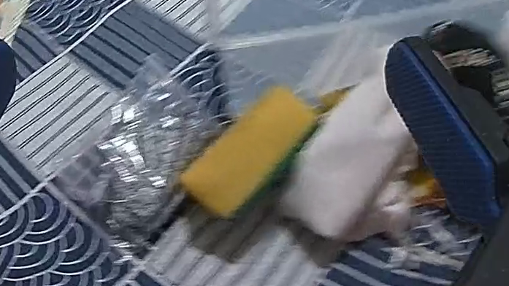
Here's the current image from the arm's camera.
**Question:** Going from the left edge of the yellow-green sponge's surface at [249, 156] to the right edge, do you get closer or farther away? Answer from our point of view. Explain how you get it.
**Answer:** Normal (right, down, forward): x=0.34, y=-0.23, z=-0.91
Result: Farther away.

